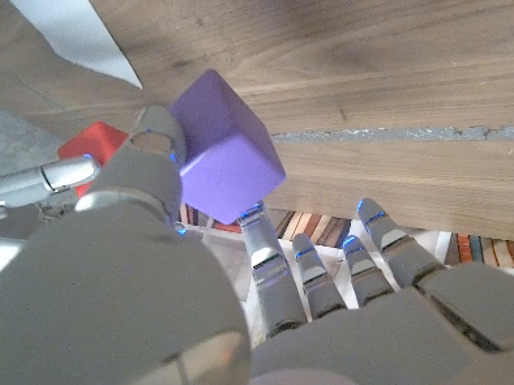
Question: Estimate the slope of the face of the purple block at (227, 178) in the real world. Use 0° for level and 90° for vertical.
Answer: 41°

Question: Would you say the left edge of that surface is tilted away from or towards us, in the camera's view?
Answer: Towards

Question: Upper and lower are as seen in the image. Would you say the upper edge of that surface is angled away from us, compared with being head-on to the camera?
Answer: No

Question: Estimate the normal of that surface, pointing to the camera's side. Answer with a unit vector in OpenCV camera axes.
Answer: [0.19, 0.69, -0.70]

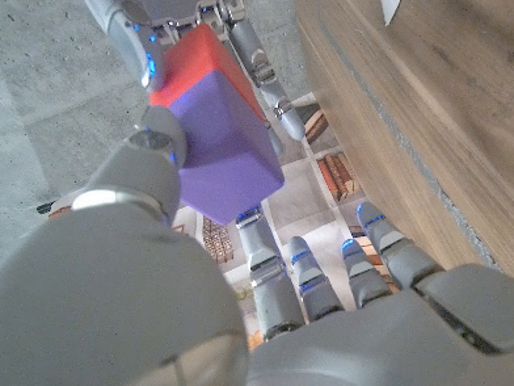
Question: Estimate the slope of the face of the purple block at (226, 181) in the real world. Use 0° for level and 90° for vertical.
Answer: 87°

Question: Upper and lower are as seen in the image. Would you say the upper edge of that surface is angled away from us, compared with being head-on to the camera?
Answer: No

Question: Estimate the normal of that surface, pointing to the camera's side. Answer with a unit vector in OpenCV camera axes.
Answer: [0.11, 0.64, -0.76]

